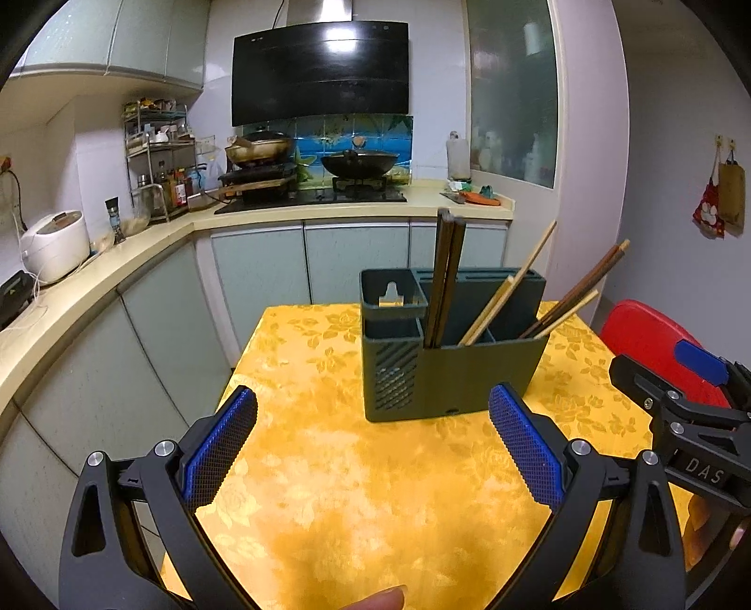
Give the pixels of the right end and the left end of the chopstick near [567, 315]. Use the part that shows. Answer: [597, 290] and [535, 339]
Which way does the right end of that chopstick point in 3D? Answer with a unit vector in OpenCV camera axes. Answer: x=0.54, y=-0.59, z=-0.60
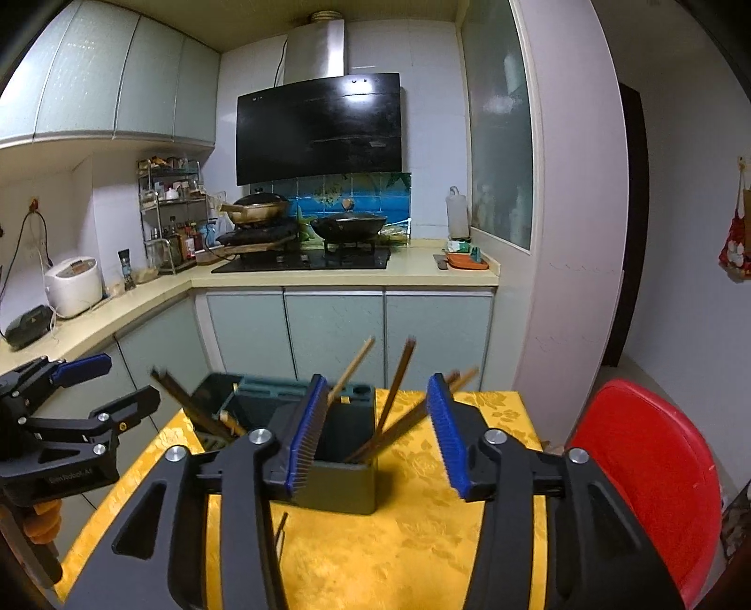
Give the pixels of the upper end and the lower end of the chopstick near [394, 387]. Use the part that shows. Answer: [413, 336] and [375, 437]
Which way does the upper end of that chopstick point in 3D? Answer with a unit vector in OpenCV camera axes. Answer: x=0.22, y=-0.87, z=-0.44
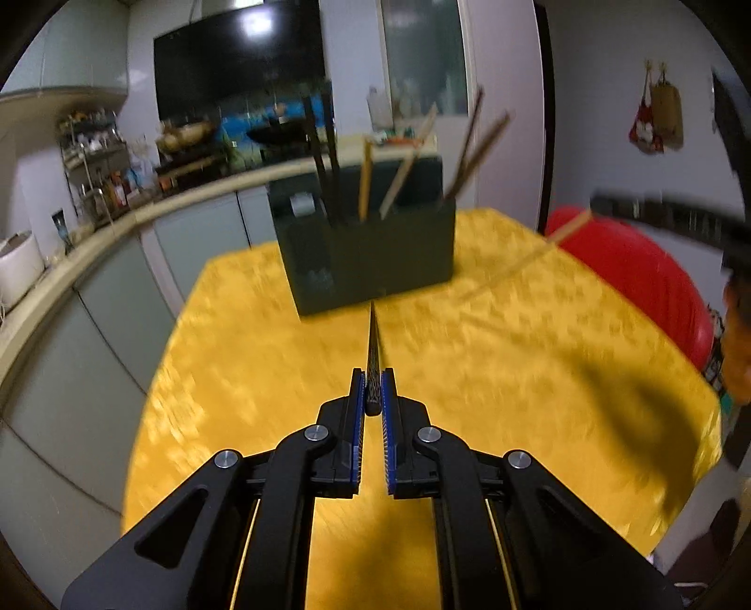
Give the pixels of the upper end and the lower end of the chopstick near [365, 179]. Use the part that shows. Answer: [369, 137] and [362, 222]
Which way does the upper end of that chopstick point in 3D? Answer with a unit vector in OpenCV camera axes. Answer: x=0.09, y=-0.54, z=-0.84
